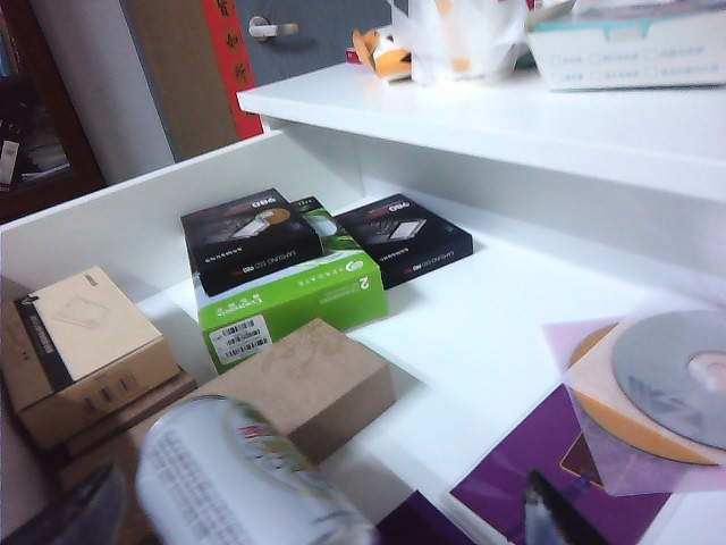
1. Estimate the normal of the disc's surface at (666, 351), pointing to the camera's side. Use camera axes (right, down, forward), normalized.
x=-0.29, y=-0.88, z=-0.38
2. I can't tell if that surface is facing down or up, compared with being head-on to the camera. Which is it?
up
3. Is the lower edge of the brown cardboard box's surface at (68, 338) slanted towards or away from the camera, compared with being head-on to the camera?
towards
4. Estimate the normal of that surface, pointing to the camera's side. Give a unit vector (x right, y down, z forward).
x=-0.15, y=-0.85, z=-0.50
